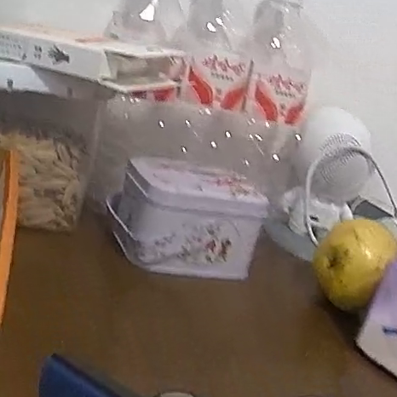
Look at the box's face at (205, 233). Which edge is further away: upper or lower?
The lower edge
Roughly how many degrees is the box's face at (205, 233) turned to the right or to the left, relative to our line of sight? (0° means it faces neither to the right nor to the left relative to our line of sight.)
27 degrees to the right
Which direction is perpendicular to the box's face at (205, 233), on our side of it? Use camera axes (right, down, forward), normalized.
[0.43, 0.30, -0.85]
